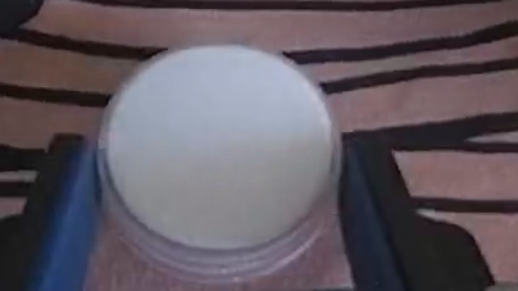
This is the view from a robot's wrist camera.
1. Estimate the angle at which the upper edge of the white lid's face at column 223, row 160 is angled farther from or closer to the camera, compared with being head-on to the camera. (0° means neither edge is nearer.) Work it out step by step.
Normal (right, down, forward): (0.01, -0.41, -0.91)
Result: farther by 23°
